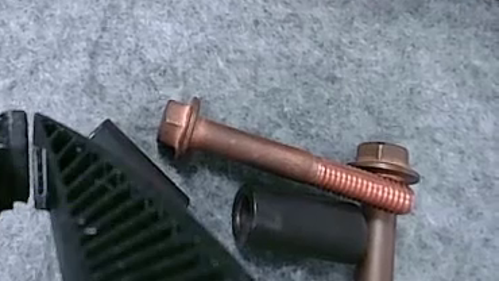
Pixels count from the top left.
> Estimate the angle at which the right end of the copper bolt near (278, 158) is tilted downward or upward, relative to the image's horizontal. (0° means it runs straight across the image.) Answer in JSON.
{"direction": "down", "degrees": 18}
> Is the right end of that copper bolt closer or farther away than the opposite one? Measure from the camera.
farther away
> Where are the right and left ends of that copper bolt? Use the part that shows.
(413, 202) and (161, 121)
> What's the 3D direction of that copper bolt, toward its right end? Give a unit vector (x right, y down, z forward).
x=0.93, y=0.28, z=0.22
